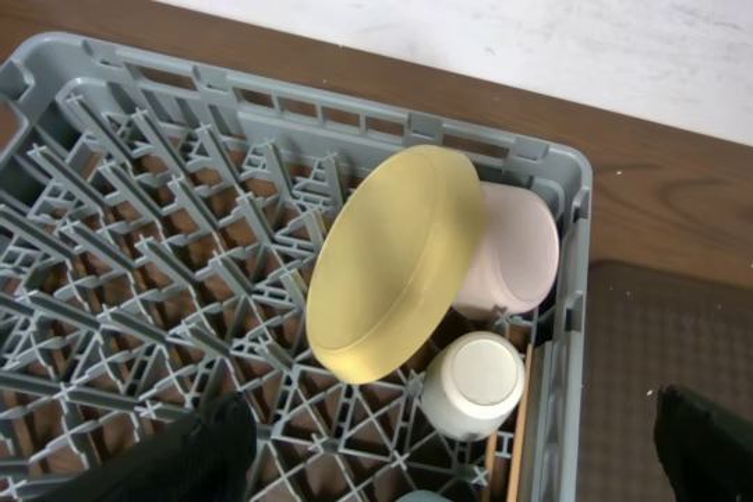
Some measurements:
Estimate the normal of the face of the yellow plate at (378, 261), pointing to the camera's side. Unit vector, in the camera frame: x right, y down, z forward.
(-0.80, -0.41, -0.44)
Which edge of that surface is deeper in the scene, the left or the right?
the left edge
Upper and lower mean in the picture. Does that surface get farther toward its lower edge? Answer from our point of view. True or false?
false
